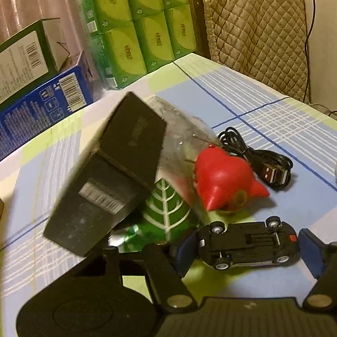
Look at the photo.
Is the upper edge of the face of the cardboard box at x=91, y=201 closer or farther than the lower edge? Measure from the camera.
closer
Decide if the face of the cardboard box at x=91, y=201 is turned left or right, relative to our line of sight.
left
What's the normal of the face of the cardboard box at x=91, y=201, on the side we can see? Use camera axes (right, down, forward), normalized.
x=-0.08, y=0.65, z=-0.76
